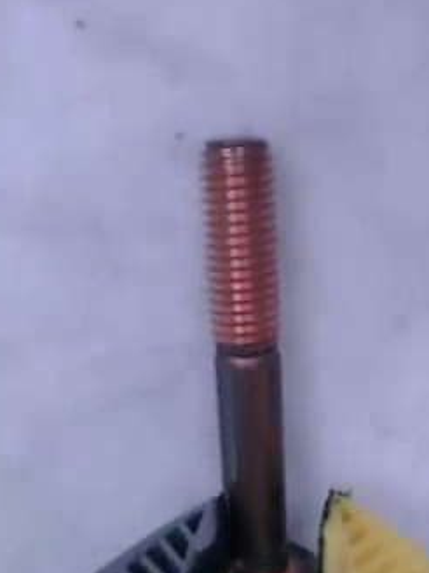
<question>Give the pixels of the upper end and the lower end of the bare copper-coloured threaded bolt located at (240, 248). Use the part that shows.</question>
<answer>(233, 141) and (247, 349)</answer>
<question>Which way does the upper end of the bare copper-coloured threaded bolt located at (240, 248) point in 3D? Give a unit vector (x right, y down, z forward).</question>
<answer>x=-0.07, y=-0.99, z=-0.11</answer>
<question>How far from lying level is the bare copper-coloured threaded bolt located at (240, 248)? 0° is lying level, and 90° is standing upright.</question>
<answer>7°.</answer>
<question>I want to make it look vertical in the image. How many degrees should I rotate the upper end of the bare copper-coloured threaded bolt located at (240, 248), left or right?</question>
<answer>Turn it right by 4°.</answer>
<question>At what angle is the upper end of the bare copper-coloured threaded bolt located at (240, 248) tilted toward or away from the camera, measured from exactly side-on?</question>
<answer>Toward by 4°.</answer>
